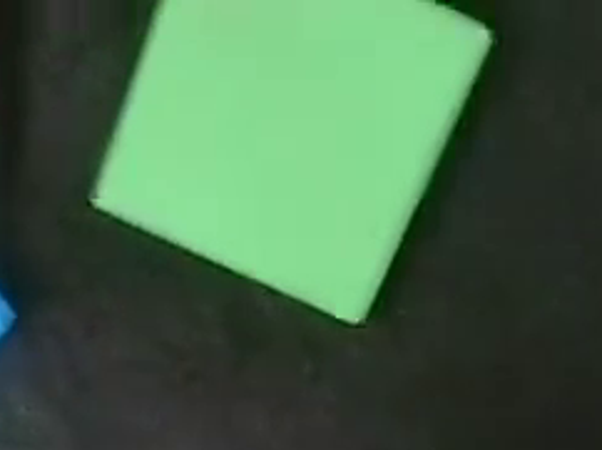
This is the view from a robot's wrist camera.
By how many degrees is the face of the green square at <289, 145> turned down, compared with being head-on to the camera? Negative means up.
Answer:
4
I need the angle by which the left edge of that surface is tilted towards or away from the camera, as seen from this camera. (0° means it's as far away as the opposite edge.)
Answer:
towards by 3 degrees
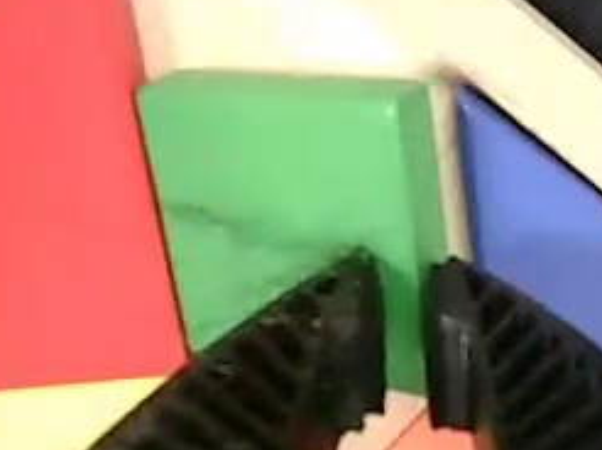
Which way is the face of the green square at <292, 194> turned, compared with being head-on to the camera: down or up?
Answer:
down
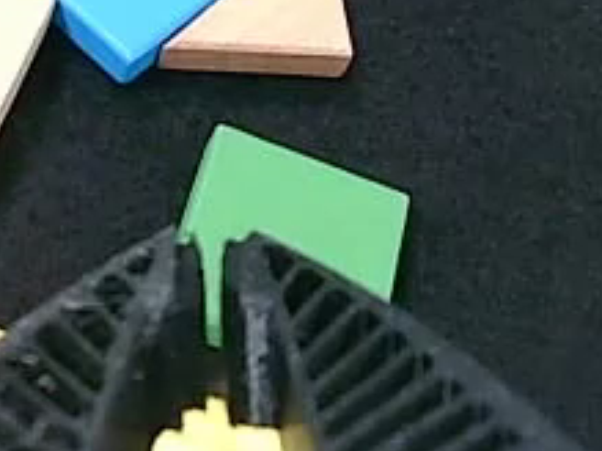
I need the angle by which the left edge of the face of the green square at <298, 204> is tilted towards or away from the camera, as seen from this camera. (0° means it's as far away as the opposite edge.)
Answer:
towards by 19 degrees
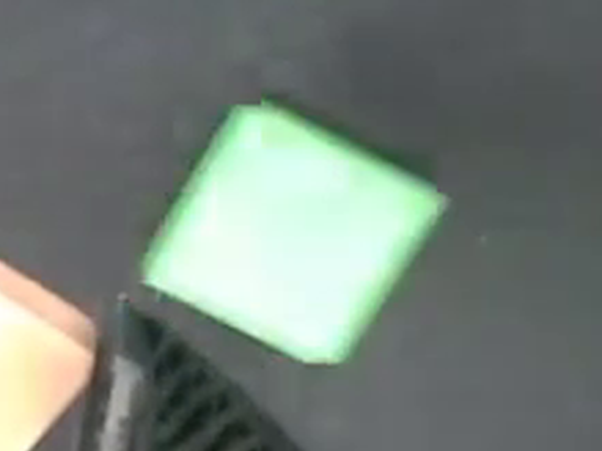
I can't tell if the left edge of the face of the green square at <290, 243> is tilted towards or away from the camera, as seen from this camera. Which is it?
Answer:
towards
